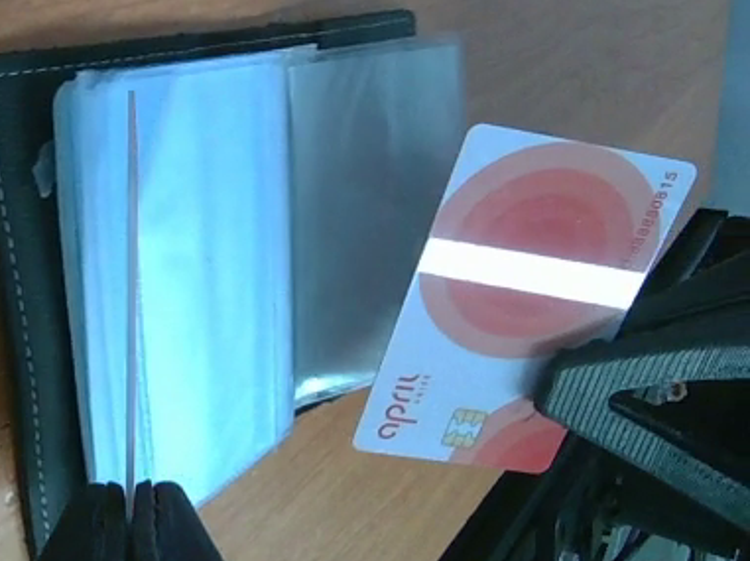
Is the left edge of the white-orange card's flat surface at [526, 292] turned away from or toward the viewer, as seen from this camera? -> Toward the viewer
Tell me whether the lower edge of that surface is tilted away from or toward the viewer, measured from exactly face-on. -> Away from the viewer
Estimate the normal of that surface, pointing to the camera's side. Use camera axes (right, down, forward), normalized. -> (0.27, 0.44, -0.86)
